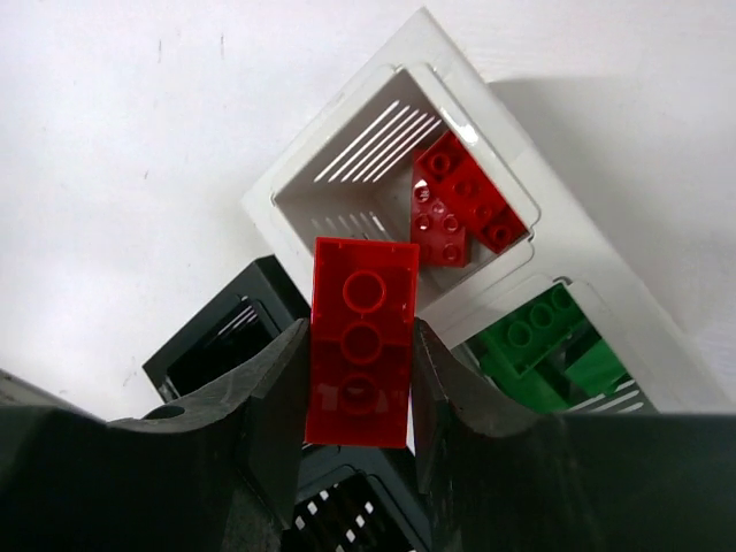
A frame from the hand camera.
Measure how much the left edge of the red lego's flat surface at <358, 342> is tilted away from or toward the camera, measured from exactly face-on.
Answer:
2° away
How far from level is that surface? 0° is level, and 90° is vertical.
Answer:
26°
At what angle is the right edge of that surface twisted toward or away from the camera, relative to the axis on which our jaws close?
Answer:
1° away
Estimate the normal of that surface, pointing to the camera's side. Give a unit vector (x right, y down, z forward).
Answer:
x=-0.01, y=0.03, z=-1.00
